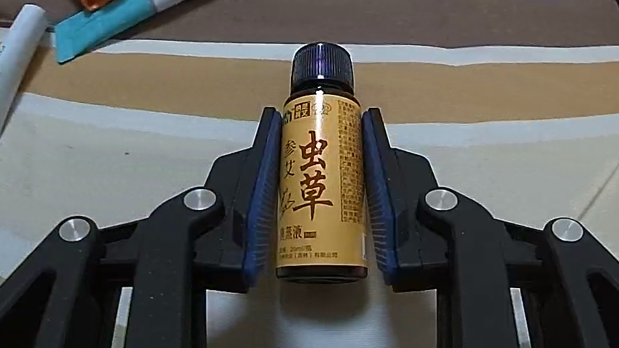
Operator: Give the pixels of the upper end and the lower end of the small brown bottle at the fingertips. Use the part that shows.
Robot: column 320, row 42 and column 318, row 282
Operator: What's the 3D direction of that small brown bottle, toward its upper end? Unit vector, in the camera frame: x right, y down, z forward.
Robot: (0.02, -0.93, 0.37)
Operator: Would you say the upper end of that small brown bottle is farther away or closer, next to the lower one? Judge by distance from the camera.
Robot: farther away
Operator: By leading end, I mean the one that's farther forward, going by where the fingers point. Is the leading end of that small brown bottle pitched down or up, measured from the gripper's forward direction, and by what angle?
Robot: up by 32 deg
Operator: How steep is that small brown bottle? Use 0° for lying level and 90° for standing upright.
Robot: 2 deg
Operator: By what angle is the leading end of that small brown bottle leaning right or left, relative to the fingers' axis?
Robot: 0 deg
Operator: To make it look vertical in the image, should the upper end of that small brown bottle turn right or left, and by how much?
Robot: turn it left by 1 deg
